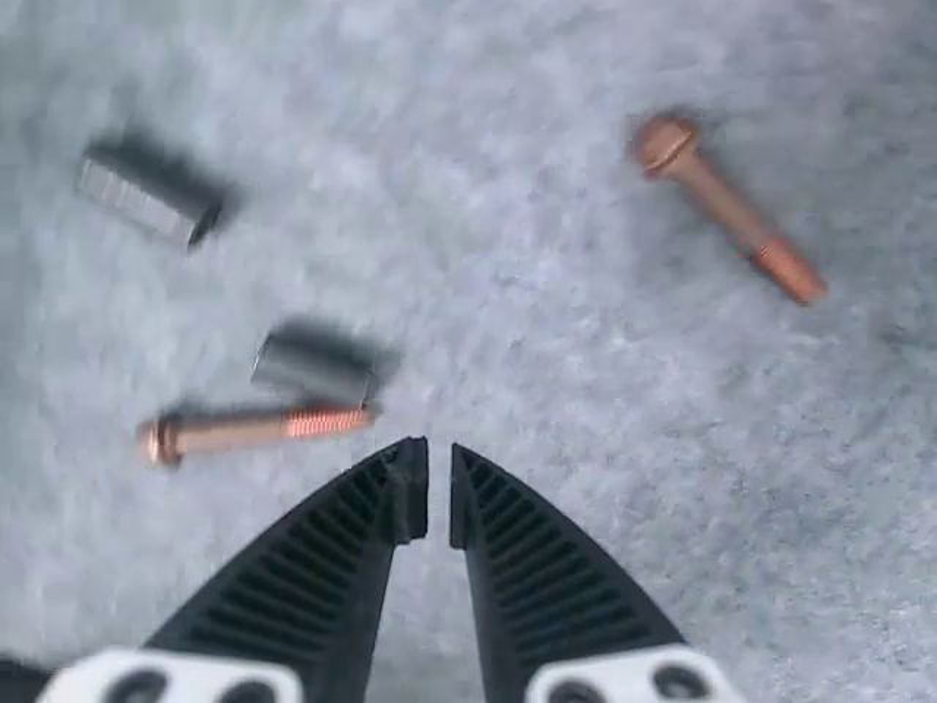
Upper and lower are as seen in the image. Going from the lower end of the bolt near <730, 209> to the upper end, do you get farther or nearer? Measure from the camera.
nearer
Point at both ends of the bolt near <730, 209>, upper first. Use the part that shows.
<645, 122> and <818, 300>
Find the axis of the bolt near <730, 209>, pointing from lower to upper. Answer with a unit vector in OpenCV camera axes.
(-0.76, -0.55, -0.35)
